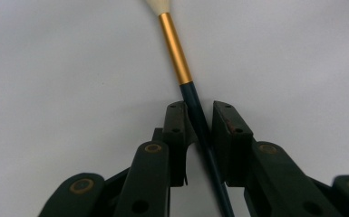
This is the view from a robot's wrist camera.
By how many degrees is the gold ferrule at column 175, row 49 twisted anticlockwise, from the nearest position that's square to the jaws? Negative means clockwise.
19
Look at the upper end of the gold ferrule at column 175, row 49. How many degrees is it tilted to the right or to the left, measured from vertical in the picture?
18 degrees left
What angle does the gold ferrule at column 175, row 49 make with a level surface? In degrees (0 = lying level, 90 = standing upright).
2 degrees
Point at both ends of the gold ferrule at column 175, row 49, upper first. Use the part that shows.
column 163, row 13 and column 186, row 83
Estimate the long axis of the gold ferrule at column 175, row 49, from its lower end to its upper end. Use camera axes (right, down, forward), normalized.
x=-0.31, y=-0.95, z=-0.08
